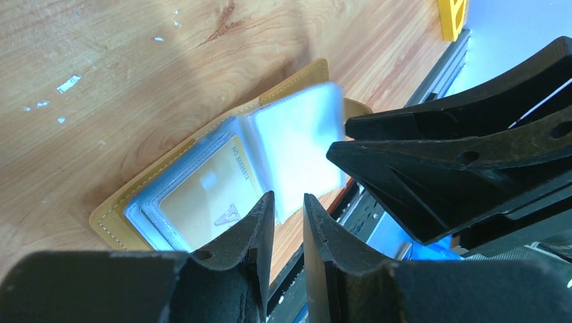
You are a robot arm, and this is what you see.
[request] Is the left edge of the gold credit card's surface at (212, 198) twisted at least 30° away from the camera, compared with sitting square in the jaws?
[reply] Nope
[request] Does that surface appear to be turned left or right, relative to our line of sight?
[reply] Right
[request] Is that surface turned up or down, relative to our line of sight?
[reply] Down
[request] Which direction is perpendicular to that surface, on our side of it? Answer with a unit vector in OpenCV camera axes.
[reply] x=0.77, y=0.28, z=-0.57
